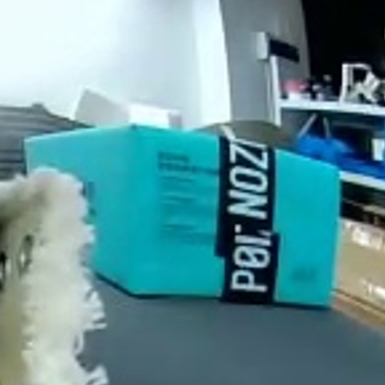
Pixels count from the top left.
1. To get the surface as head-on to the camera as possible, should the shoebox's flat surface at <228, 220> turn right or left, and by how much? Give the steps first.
Normal (right, down, forward): (0.49, 0.09, -0.87)
Result: turn it 33° left
